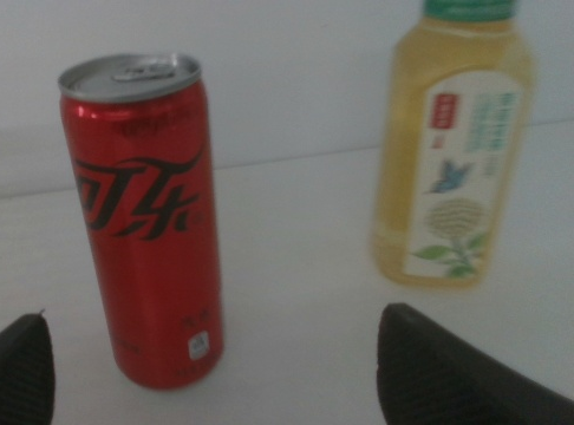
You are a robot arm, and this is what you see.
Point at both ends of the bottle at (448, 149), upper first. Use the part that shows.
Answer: (470, 0) and (428, 288)
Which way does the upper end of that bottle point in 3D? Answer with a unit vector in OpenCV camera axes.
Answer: [-0.01, -0.87, -0.50]
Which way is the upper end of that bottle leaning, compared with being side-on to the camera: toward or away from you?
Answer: toward
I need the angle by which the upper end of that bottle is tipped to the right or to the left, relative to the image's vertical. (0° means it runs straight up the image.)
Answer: right by 8 degrees
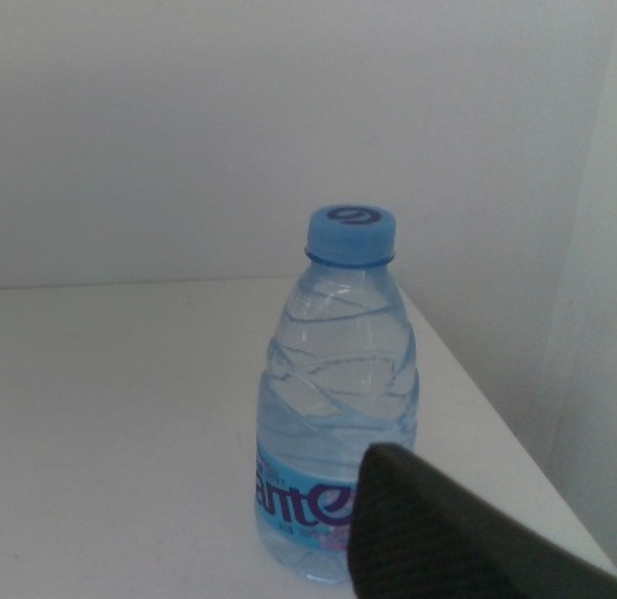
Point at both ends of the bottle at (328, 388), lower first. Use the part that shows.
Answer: (287, 573) and (369, 207)
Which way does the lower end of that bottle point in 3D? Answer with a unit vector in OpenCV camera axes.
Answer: [-0.18, 0.94, 0.30]
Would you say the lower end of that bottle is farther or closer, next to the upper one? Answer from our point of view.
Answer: farther
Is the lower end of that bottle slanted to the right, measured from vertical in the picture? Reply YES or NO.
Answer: NO
